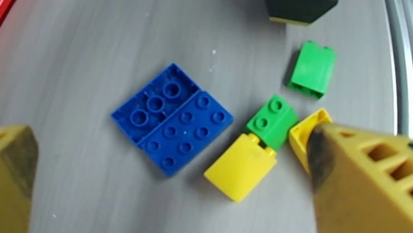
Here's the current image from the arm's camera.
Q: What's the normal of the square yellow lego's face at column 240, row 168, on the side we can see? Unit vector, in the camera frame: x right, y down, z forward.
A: (-0.01, -0.23, -0.97)
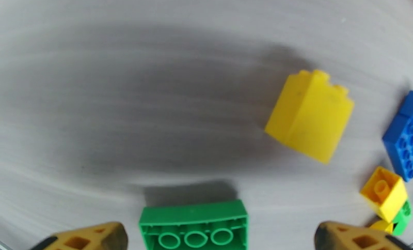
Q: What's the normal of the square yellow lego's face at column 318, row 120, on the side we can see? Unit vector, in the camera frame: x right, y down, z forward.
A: (0.04, 0.16, -0.99)
